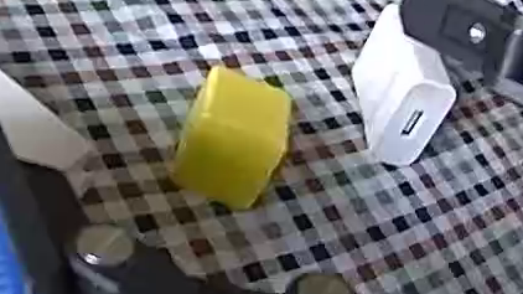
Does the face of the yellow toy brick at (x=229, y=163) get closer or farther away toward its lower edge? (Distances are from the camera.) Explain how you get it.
Normal (right, down, forward): [-0.07, 0.62, -0.78]
Result: Farther away.
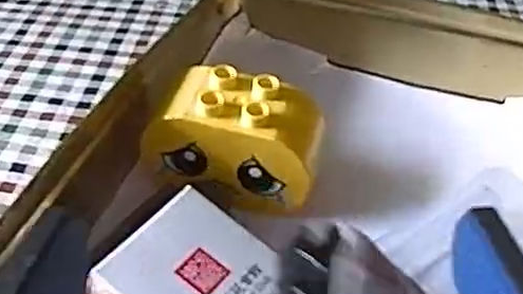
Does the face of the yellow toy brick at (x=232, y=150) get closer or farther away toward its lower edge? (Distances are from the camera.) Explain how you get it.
Normal (right, down, forward): [-0.22, 0.56, -0.79]
Result: Farther away.
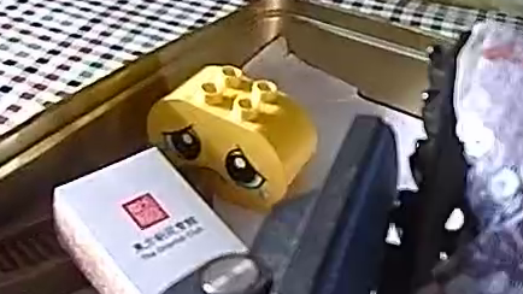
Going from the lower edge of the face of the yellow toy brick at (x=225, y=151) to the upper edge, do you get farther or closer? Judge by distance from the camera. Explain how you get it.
Normal (right, down, forward): [-0.43, 0.45, -0.78]
Result: Closer.
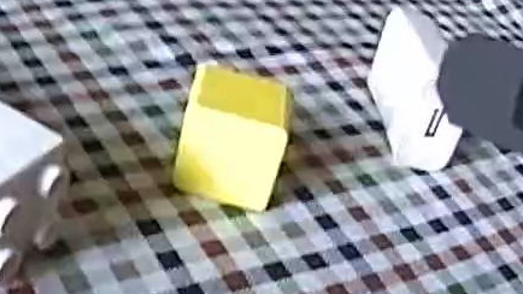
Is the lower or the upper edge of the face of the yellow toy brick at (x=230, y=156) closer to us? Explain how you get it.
Normal (right, down, forward): [-0.07, 0.54, -0.84]
Result: Upper.
